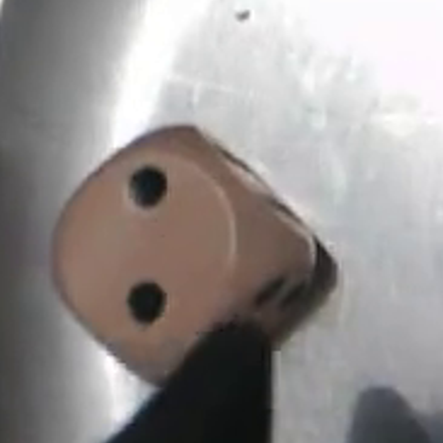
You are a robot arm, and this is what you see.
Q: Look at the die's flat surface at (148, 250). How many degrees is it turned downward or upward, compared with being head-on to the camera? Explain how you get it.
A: Normal (right, down, forward): x=-0.34, y=-0.15, z=-0.93
Result: 8° up
